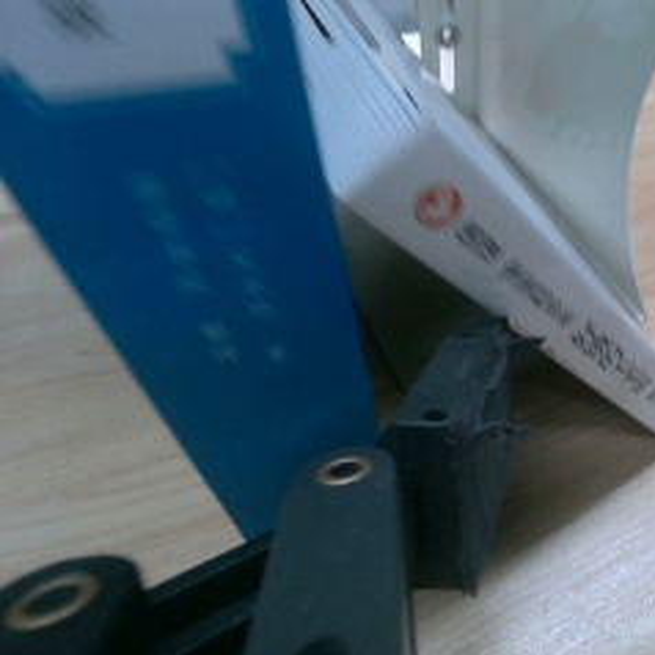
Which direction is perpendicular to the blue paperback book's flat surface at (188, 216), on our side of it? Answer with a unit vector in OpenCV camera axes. (0.23, 0.65, -0.72)
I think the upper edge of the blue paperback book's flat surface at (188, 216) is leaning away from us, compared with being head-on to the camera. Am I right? no
